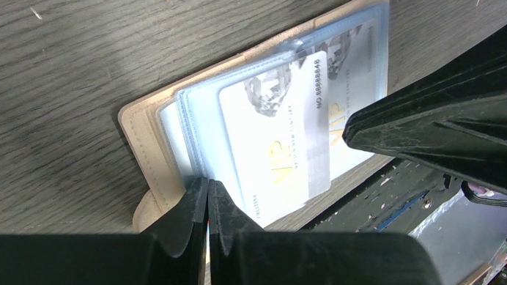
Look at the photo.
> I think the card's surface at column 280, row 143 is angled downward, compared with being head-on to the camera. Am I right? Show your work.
Normal (right, down, forward): (0.59, 0.35, -0.73)
Result: Yes.
